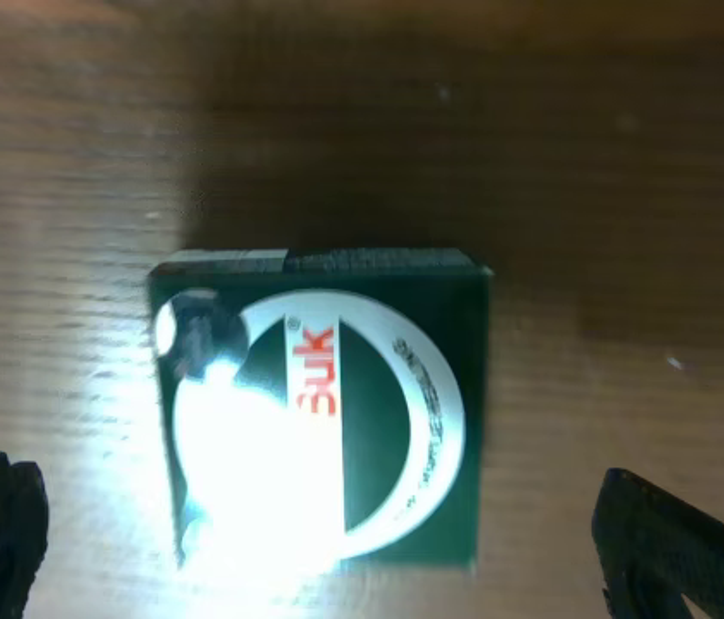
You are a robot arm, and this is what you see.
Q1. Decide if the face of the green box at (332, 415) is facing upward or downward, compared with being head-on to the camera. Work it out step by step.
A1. Normal (right, down, forward): [0.01, 0.27, -0.96]
Result: down

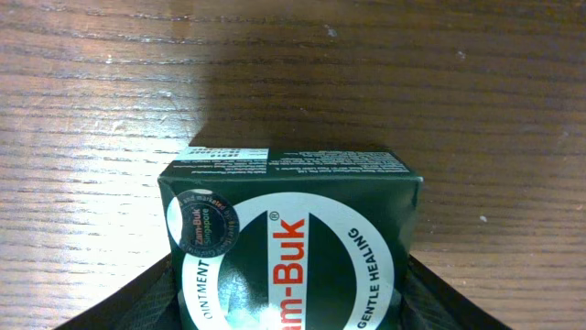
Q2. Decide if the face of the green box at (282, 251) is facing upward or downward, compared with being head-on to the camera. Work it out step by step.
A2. Normal (right, down, forward): [0.05, 0.26, -0.96]
Result: down

